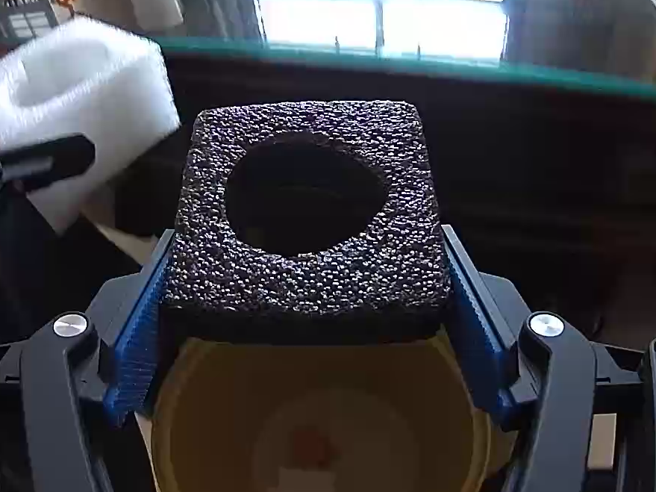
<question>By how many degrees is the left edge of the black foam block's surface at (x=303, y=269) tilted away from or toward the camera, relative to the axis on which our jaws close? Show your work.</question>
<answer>Normal (right, down, forward): (-0.01, -0.50, -0.87)
Line between the fingertips: (1.00, -0.01, 0.06)
Result: 3° away from the camera</answer>
